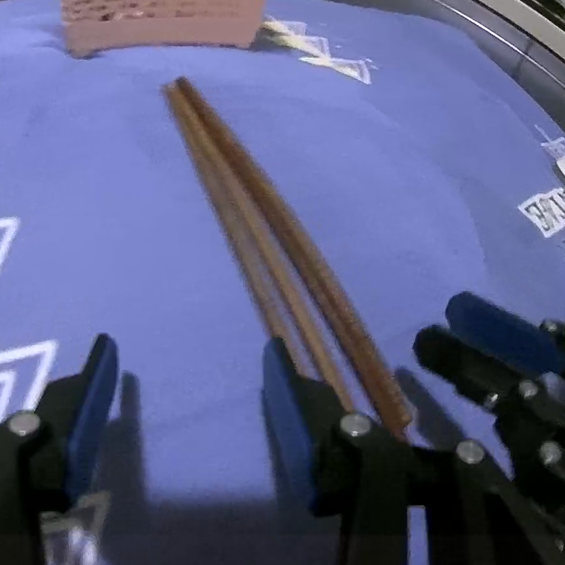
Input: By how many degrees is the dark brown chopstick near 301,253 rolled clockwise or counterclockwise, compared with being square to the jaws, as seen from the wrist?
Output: 33° counterclockwise.
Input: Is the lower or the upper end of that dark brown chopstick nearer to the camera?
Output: Lower.
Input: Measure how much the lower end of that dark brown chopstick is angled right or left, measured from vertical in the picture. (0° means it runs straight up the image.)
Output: 33° right.
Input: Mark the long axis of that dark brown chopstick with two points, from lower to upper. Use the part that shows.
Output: 408,436 and 177,79
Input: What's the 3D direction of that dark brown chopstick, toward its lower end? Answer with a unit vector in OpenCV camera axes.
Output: [0.50, 0.82, -0.29]
